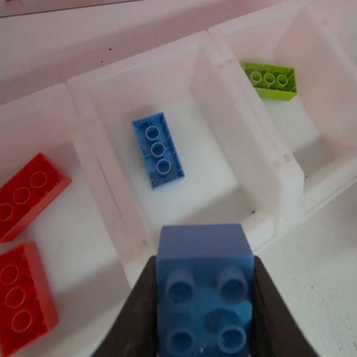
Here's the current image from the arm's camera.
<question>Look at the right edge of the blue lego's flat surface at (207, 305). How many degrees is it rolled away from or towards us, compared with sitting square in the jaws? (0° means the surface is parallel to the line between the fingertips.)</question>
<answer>2° away from us.</answer>
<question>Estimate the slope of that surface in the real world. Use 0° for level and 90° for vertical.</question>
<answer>26°.</answer>
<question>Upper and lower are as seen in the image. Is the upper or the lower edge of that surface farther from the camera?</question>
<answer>The lower edge.</answer>
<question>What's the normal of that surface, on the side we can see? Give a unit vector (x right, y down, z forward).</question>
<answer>[-0.04, 0.28, -0.96]</answer>
